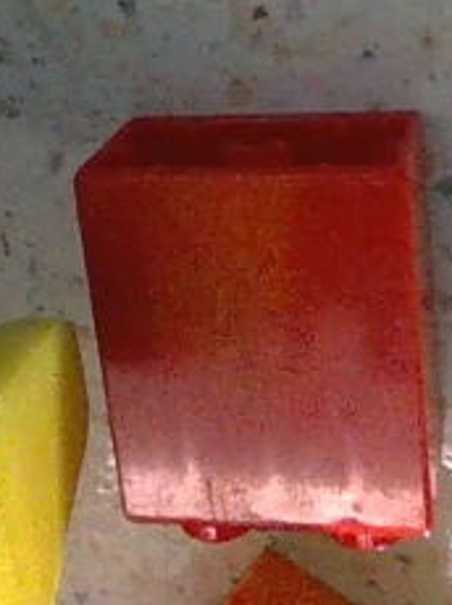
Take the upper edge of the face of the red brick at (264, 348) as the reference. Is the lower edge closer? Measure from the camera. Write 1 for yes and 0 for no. 0
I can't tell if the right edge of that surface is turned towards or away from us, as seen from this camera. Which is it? Towards us
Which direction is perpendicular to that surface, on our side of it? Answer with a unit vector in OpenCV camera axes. x=-0.23, y=0.48, z=-0.85
